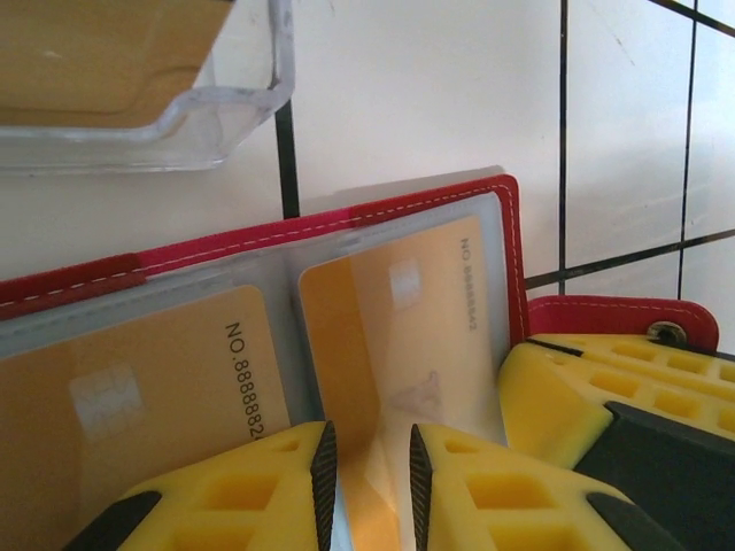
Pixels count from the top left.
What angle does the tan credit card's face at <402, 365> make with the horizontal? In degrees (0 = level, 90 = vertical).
2 degrees

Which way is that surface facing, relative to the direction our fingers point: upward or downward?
upward

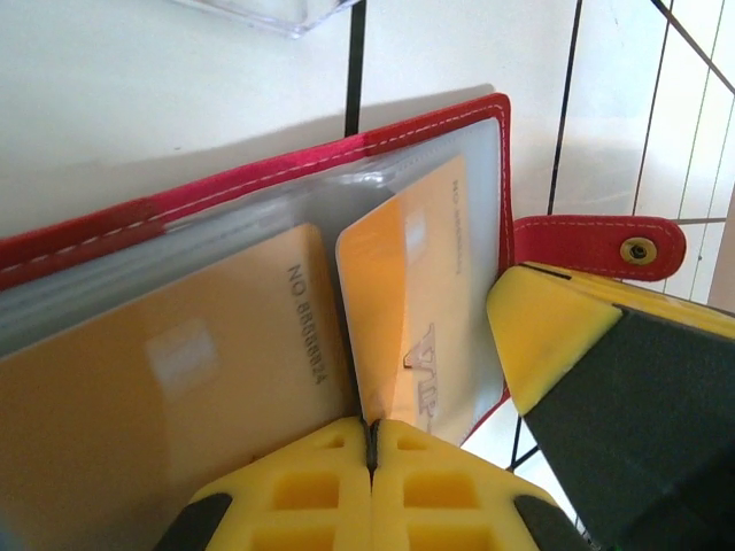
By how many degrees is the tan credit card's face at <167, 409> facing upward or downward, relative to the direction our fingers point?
upward by 10 degrees

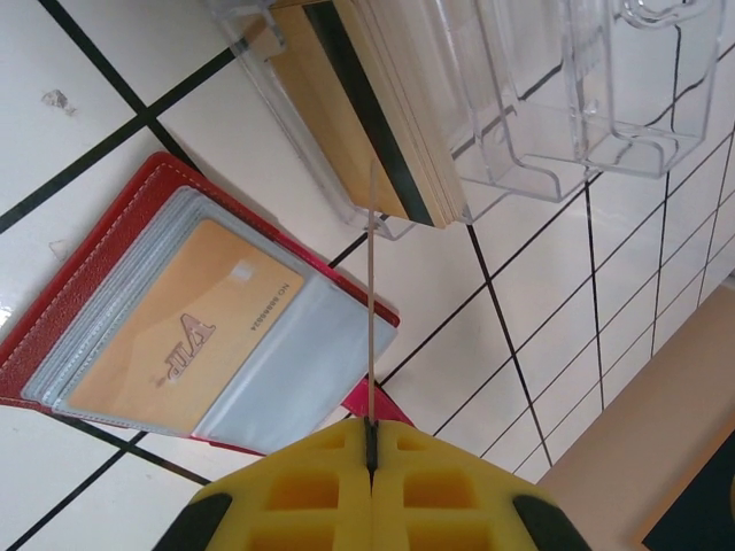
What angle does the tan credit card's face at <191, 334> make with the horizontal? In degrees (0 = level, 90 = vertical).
1 degree

